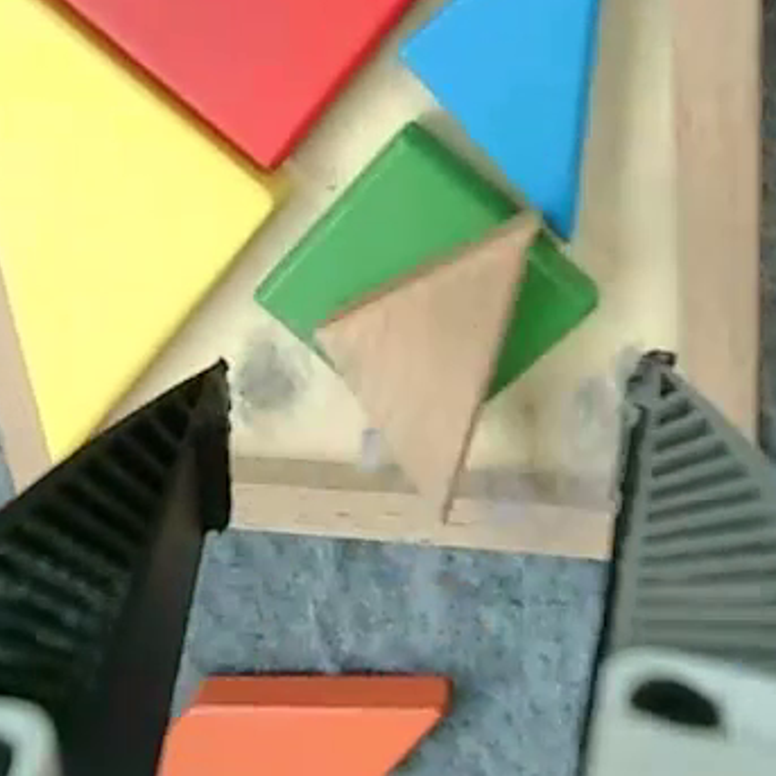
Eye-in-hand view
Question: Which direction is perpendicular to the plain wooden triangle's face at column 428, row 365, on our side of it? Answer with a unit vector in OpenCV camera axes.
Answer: (-0.25, 0.52, -0.82)

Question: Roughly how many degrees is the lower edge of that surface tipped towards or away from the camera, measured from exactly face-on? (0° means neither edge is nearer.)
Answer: 31° away from the camera.

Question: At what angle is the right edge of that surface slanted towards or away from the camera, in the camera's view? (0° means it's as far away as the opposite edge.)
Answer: 14° towards the camera.

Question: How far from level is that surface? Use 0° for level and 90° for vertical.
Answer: 2°.

